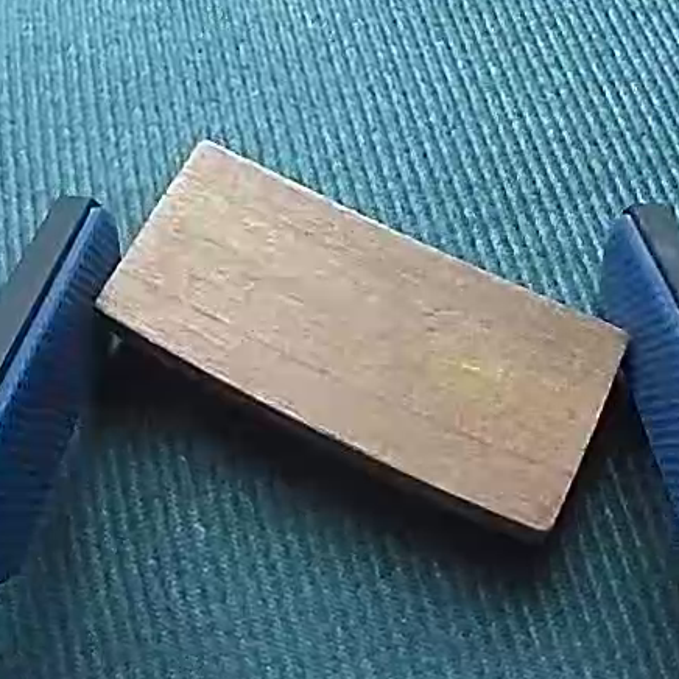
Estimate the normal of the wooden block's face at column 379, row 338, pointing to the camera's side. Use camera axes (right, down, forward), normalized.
[0.00, -0.29, -0.96]

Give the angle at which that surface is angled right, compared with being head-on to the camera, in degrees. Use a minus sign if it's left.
2

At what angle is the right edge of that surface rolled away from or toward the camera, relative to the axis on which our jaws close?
0°

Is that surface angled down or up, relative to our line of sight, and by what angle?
up by 17°

